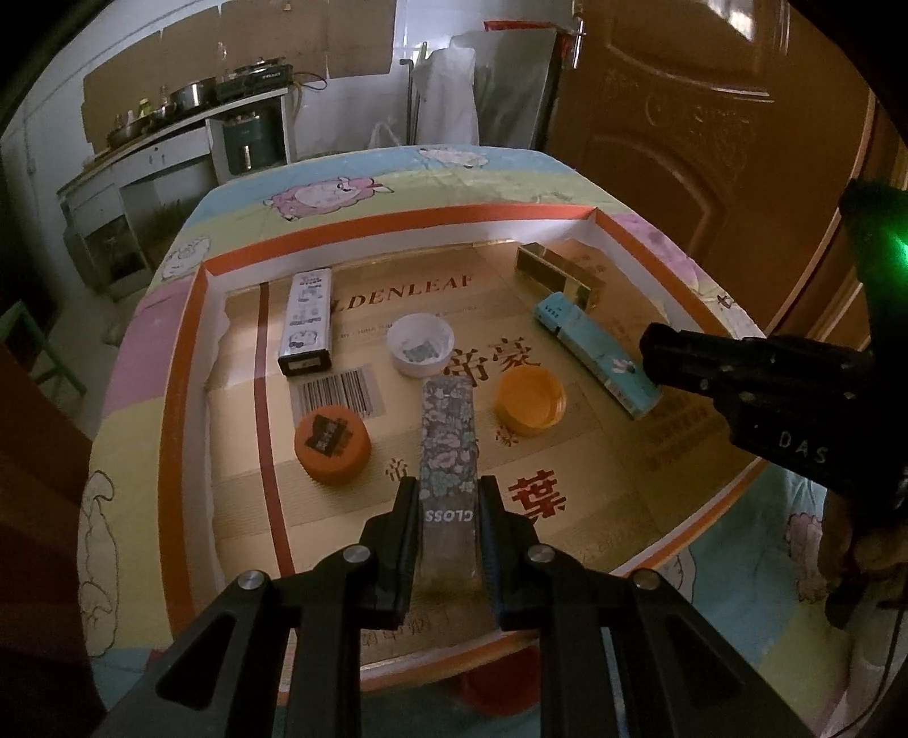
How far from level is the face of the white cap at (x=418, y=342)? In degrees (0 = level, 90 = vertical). 11 deg.
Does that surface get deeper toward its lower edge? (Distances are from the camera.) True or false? False.
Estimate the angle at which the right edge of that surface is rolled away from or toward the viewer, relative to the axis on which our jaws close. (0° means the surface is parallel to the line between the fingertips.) 5 deg away from the viewer.
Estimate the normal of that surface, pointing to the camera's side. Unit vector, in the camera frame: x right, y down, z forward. [0.12, -0.49, -0.86]
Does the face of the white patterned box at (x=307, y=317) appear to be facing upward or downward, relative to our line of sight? Upward.
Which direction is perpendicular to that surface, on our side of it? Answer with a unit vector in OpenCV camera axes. [0.10, -0.69, -0.72]
